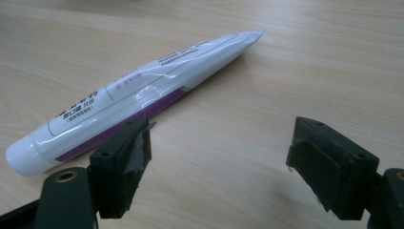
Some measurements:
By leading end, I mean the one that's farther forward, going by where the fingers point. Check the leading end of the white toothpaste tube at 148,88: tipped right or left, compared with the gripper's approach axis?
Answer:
right
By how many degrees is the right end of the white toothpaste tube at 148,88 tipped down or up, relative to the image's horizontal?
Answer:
29 degrees up
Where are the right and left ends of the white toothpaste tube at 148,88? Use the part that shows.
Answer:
262,26 and 10,165
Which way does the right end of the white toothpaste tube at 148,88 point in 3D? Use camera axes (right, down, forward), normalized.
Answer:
x=0.86, y=-0.50, z=0.13
